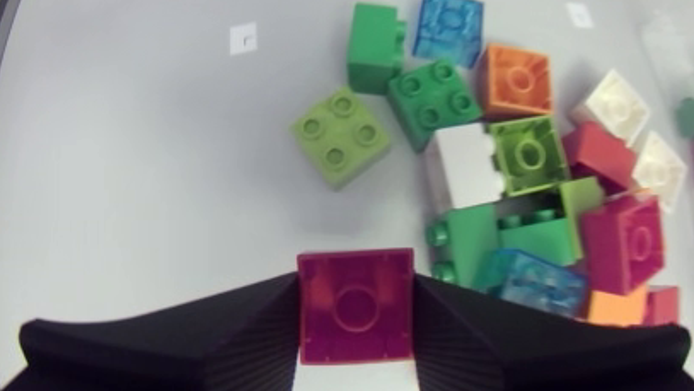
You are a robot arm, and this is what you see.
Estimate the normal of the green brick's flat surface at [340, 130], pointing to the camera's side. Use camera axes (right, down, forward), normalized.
x=-0.04, y=-0.20, z=-0.98

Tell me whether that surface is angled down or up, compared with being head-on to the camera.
up

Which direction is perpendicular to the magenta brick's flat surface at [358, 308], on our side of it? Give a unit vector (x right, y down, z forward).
x=-0.06, y=0.00, z=-1.00

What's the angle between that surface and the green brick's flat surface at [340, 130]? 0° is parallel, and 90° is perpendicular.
12 degrees

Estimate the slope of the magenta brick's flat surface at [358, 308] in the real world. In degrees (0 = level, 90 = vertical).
10 degrees

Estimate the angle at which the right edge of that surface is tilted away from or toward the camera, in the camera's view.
toward the camera by 2 degrees

